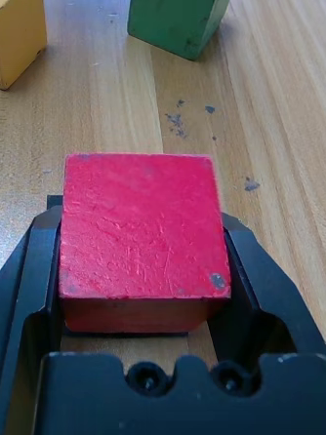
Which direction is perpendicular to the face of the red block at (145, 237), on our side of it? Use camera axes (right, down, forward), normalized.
x=0.18, y=-0.45, z=-0.87
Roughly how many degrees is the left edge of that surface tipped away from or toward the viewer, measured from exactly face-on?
9° toward
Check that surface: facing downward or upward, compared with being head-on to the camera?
up
